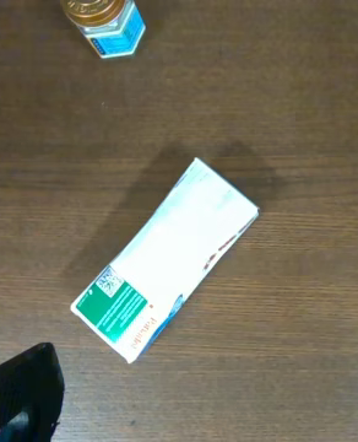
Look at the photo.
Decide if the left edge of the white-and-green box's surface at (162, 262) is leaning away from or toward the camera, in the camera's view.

Away

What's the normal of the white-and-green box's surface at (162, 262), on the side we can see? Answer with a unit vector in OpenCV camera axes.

[-0.20, -0.15, -0.97]

